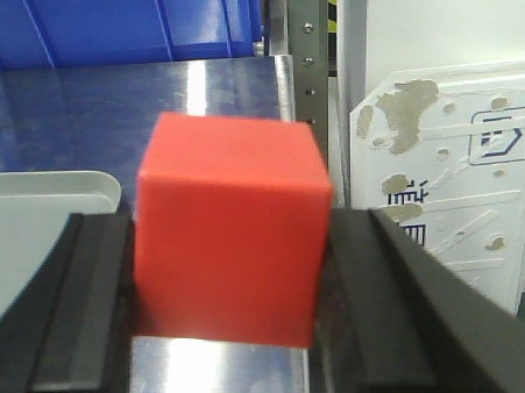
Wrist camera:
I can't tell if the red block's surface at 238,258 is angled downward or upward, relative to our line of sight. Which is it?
downward
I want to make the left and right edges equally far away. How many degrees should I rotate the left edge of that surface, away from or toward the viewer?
turn it 2° away from the viewer
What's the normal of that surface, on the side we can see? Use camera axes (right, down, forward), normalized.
(0.07, 0.48, -0.87)
